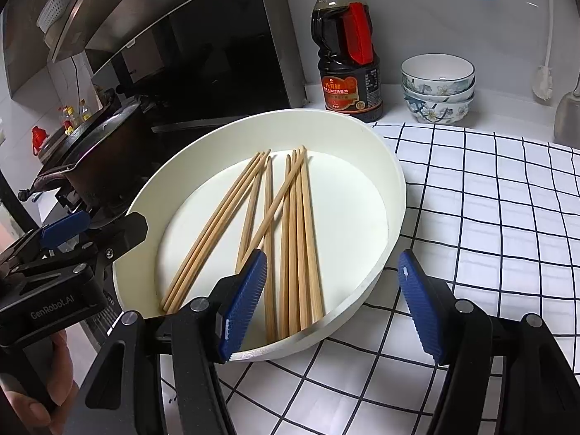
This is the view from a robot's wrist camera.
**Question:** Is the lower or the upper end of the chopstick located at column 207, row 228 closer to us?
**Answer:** Lower

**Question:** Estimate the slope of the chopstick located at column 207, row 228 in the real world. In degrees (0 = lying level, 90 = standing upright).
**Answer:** 0°

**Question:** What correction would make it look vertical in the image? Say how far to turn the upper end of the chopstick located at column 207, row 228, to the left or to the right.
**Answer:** Turn it left by 33°

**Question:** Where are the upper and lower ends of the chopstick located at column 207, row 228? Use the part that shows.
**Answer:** column 260, row 153 and column 161, row 307

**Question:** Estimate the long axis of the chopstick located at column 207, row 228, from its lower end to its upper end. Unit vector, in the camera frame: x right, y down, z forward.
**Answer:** [0.37, -0.76, 0.53]

